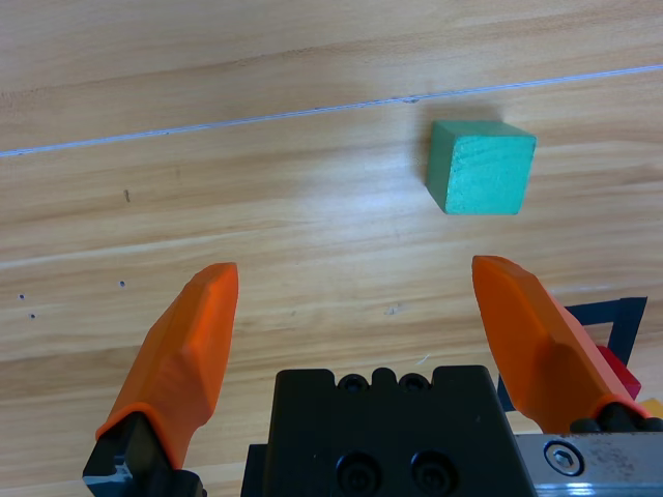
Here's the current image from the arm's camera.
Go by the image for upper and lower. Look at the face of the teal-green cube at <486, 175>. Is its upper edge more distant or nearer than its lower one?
Nearer
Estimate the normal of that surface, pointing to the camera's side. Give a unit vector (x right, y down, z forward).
x=0.02, y=0.43, z=-0.90
